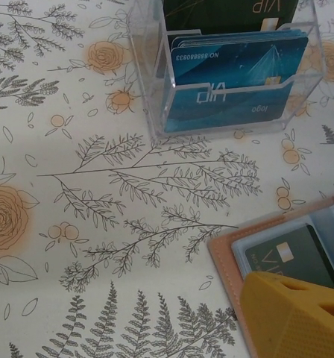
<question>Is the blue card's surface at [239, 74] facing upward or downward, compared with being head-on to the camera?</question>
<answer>Down</answer>
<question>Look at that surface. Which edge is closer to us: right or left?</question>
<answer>Left</answer>
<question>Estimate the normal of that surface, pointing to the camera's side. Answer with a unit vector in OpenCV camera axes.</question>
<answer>(0.39, 0.48, -0.78)</answer>
